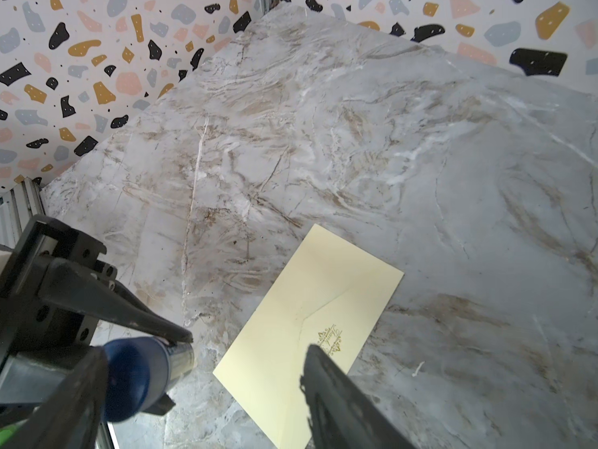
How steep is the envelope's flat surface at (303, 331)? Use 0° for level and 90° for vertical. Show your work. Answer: Normal (right, down, forward): x=-0.02, y=-0.45, z=-0.89
Up: x=-0.02, y=-0.45, z=-0.89
Result: 0 deg
